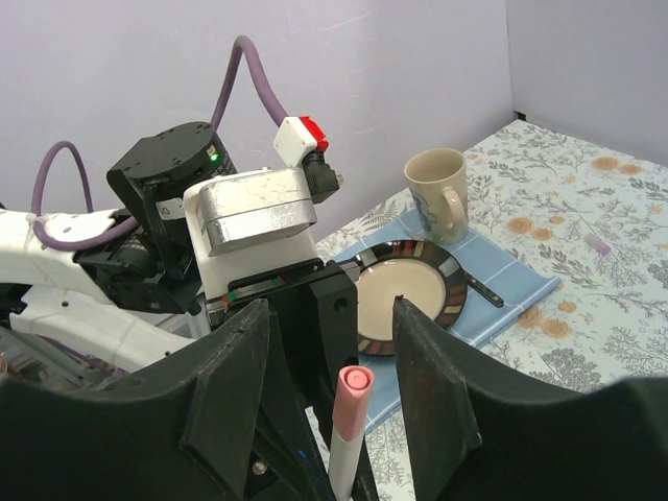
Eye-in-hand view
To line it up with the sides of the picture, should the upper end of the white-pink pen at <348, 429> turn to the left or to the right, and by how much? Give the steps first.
Ends: upper <358, 366>; lower <336, 500>
Result: Turn it left by 9 degrees

